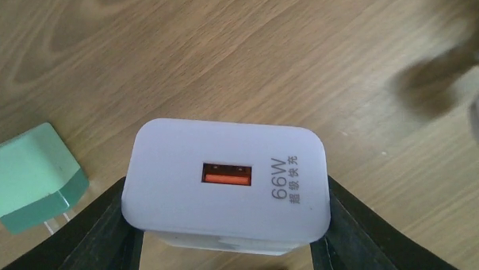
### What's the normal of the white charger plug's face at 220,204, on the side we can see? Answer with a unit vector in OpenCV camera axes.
[0.00, -0.33, -0.94]

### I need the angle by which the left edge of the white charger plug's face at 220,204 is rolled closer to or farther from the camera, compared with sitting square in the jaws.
2 degrees farther

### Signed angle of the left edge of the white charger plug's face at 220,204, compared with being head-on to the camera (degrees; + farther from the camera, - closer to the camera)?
3

